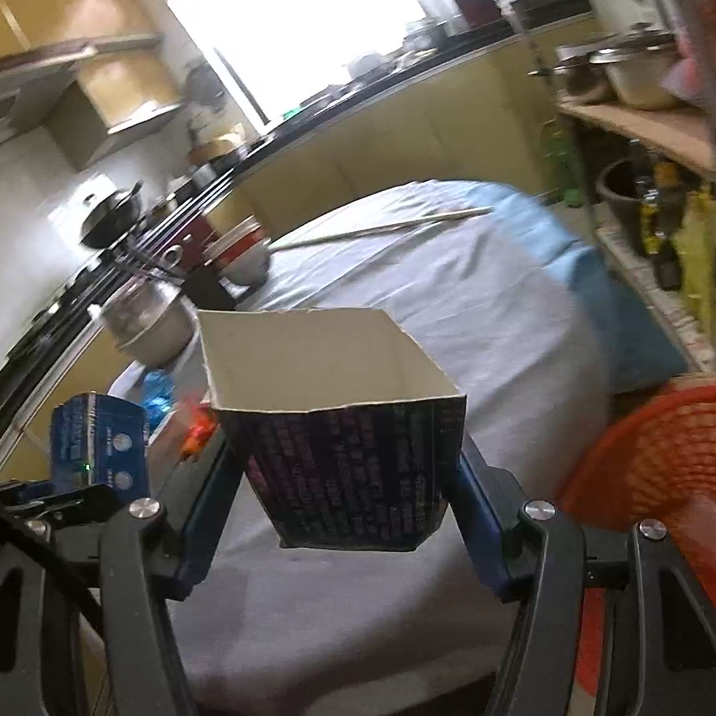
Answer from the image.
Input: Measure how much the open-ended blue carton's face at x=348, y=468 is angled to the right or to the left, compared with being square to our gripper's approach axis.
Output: Left by 3°.
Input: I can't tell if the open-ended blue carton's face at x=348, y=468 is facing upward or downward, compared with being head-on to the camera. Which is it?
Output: Down.
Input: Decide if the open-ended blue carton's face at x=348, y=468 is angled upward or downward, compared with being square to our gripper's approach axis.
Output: Down.
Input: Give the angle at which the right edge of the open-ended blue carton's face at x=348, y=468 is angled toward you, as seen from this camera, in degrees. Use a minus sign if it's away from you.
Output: 3
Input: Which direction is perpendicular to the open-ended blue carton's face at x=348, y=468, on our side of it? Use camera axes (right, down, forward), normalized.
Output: [-0.01, 0.57, -0.82]
